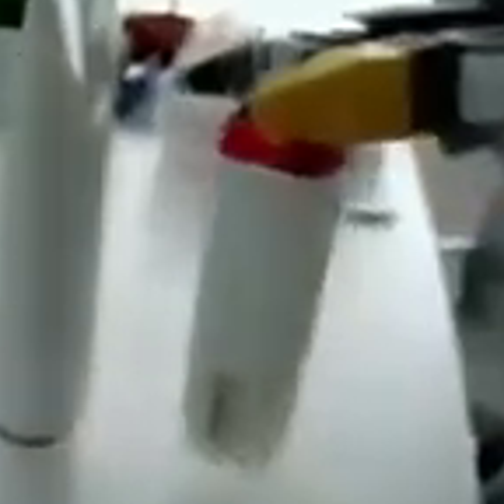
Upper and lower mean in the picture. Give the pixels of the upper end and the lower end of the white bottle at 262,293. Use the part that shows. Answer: 295,126 and 225,461
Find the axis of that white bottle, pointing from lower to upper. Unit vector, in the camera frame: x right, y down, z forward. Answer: (0.18, -0.93, -0.33)
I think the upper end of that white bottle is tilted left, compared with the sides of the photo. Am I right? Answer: No.
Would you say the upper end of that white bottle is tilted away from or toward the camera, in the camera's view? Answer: Toward the camera.
